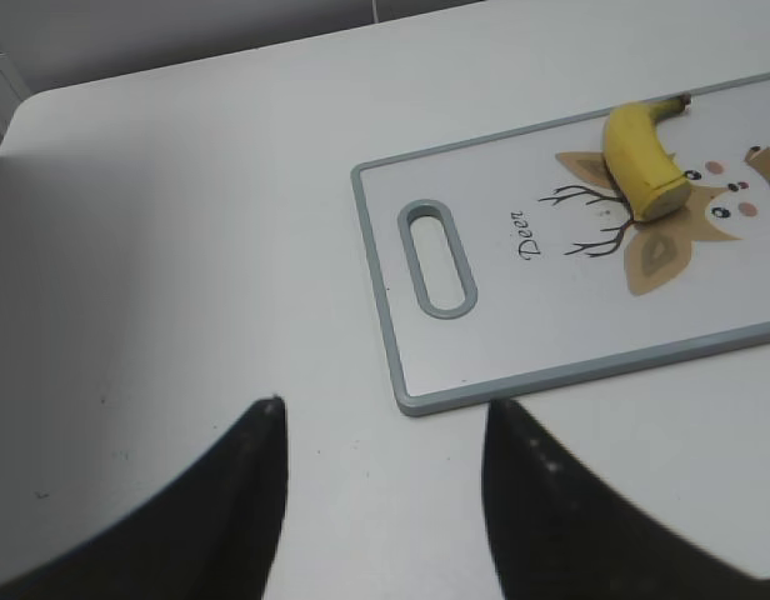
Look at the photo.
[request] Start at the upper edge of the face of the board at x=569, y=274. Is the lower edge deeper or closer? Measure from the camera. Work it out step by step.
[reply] Normal (right, down, forward): [-0.11, -0.58, -0.81]
Result: Closer.
